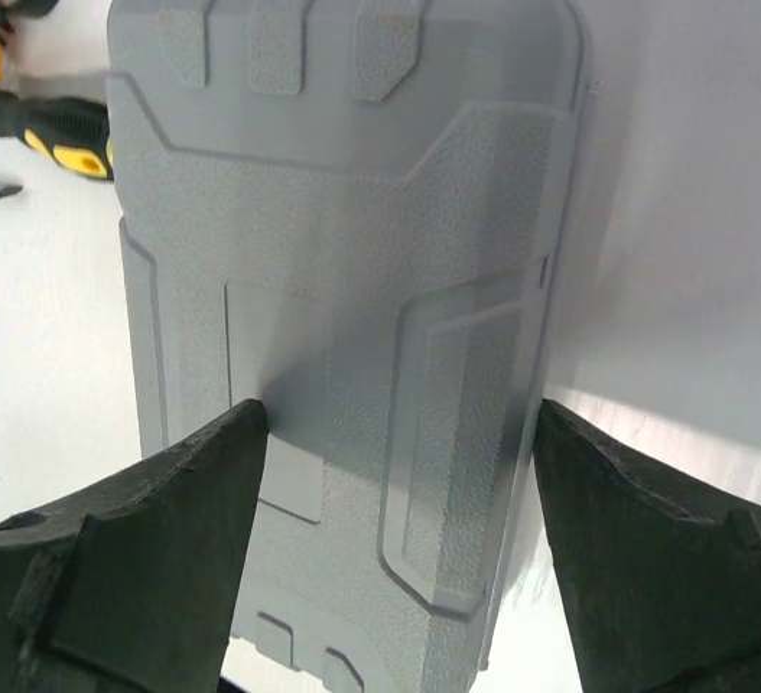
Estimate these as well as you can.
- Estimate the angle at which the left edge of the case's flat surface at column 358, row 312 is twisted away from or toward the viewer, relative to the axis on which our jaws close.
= 25° away from the viewer
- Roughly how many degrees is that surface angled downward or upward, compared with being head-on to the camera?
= 16° downward
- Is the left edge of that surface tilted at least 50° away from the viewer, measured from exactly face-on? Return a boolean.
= false
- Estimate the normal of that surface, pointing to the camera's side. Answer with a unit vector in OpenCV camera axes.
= [-0.45, 0.29, -0.84]
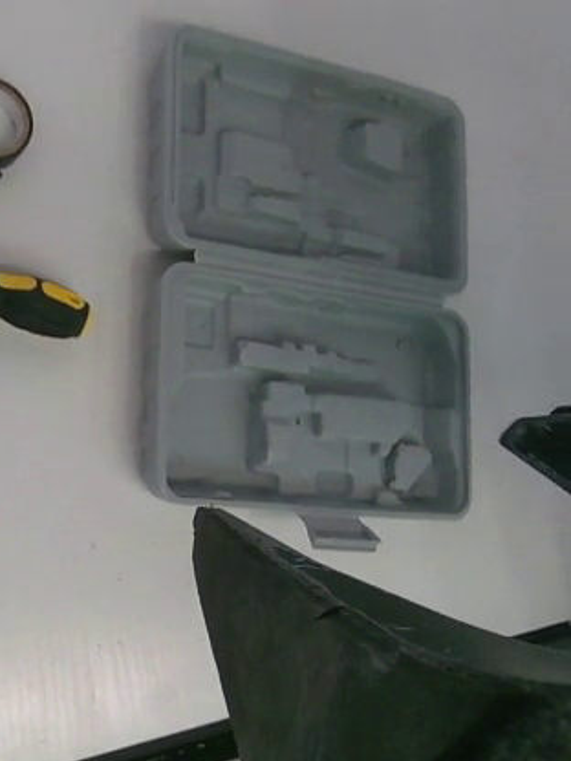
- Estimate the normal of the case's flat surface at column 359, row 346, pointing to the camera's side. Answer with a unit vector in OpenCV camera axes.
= [0.63, -0.12, -0.77]
